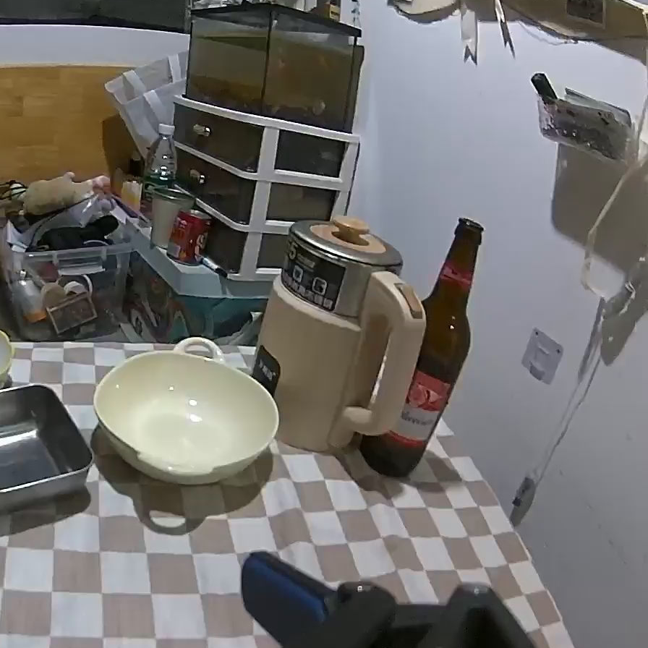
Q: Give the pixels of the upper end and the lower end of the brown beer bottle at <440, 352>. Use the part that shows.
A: <468, 219> and <397, 481>
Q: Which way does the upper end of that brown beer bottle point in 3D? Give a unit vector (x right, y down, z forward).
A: x=0.22, y=-0.95, z=-0.24
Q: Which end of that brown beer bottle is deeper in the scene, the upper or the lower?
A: lower
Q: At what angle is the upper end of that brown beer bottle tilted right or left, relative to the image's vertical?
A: right by 15 deg
